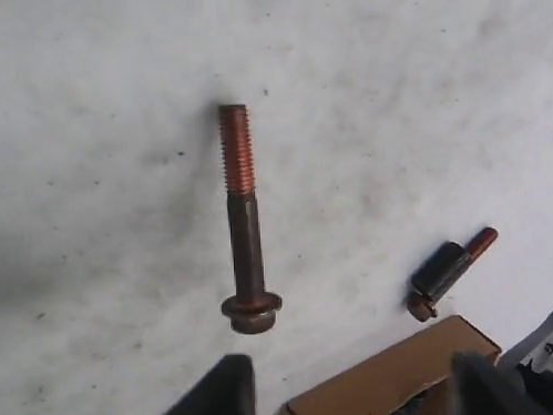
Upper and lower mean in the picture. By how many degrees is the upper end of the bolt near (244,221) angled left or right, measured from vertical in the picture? left by 5°
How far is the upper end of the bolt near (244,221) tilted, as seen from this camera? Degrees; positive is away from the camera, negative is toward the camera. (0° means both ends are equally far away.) -7
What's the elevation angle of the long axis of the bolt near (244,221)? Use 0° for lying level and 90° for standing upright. 28°
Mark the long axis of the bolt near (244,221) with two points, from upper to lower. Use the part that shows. (233,105) and (254,333)
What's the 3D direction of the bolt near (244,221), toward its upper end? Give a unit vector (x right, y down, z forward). x=-0.07, y=-0.99, z=-0.10
